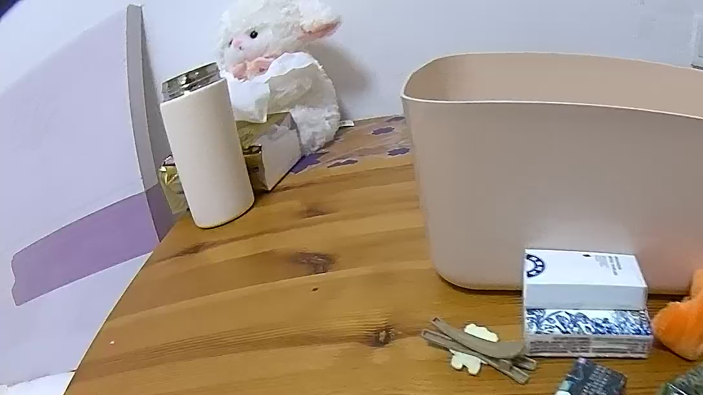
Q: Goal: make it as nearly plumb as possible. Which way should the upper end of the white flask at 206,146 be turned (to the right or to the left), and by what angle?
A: turn it 2° left
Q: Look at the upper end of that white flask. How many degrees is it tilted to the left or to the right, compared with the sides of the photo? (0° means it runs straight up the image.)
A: 13° left
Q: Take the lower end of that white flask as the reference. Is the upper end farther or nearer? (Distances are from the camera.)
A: nearer
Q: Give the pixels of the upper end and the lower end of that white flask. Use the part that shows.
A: 191,70 and 226,222
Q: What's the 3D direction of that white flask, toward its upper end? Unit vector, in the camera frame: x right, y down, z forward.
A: (-0.15, -0.90, -0.40)
